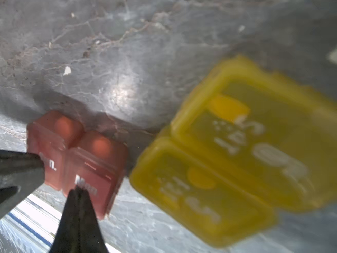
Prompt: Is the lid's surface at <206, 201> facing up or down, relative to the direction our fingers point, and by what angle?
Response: Up by 1 degree

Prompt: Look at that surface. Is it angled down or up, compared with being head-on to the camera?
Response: Down

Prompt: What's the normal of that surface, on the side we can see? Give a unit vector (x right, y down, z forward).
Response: [-0.10, 0.49, -0.87]

